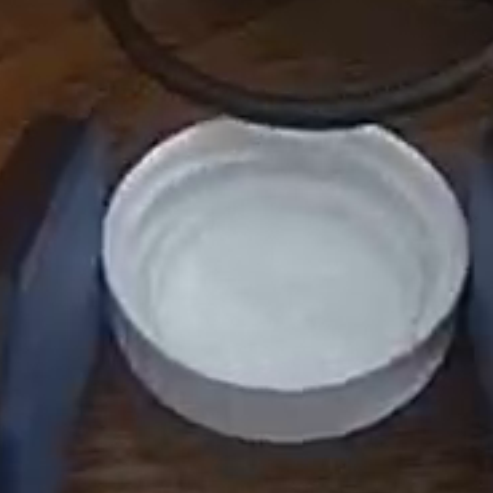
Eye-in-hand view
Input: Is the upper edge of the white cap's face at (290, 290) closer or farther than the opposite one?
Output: Farther
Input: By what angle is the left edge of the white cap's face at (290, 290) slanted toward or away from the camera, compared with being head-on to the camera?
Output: 3 degrees toward the camera
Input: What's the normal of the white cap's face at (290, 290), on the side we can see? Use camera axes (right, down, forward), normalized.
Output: [0.03, -0.45, -0.89]
